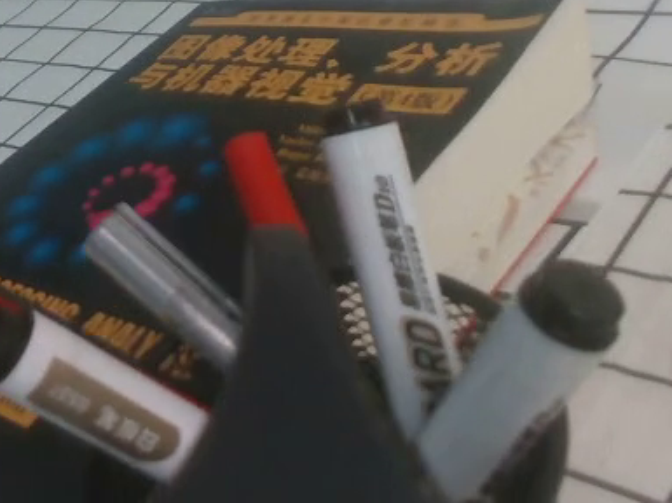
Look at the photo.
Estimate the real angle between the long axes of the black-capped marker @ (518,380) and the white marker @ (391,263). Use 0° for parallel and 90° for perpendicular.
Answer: 53°
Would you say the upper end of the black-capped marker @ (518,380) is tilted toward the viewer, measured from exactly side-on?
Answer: yes
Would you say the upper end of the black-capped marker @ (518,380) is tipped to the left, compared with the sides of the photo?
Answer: no
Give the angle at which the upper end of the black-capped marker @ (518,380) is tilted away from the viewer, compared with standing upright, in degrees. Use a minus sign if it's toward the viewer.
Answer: -8
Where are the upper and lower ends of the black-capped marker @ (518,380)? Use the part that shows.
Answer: (600,273) and (436,486)
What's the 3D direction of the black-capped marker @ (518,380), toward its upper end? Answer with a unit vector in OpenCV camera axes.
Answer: x=0.37, y=-0.68, z=-0.63
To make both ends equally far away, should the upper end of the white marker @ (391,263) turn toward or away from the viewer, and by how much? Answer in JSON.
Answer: {"turn": "away", "degrees": 4}
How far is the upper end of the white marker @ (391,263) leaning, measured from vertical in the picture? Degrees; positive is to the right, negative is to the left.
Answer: -16
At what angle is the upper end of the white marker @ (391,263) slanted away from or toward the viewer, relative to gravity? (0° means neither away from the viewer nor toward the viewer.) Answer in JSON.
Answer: {"direction": "away", "degrees": 34}
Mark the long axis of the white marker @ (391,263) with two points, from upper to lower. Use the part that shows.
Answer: (348,106) and (439,433)
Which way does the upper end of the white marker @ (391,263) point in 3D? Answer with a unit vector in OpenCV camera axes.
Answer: x=-0.24, y=-0.97, z=-0.05
